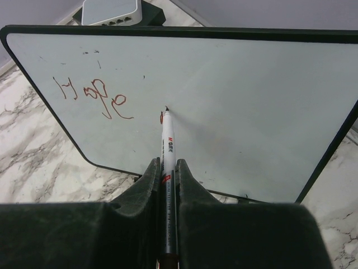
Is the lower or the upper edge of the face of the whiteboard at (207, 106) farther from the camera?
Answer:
lower
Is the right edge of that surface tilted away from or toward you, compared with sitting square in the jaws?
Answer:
toward
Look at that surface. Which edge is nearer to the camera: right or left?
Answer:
right
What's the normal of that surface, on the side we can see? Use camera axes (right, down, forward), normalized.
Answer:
x=-0.28, y=0.73, z=-0.63
